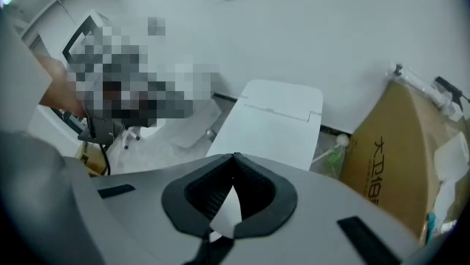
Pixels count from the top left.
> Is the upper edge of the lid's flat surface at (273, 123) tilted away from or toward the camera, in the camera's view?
away
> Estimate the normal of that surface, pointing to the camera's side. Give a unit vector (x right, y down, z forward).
[-0.32, -0.40, -0.86]
